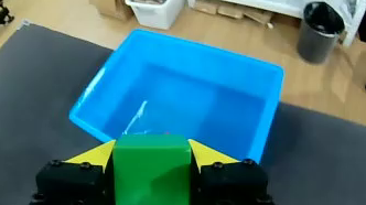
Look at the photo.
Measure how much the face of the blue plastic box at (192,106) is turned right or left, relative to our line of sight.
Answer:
left by 7°
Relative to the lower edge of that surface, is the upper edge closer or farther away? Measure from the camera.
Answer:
farther away
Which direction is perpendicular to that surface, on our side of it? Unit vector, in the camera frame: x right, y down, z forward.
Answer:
[-0.14, -0.45, -0.88]
